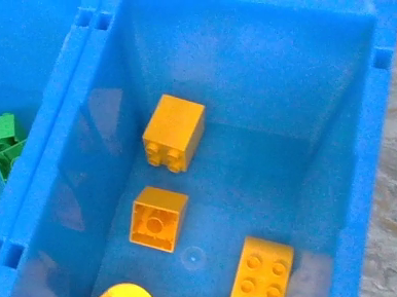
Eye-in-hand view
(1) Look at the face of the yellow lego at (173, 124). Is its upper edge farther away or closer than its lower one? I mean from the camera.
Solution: farther away
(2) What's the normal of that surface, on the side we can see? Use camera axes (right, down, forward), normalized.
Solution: [0.02, -0.48, -0.87]
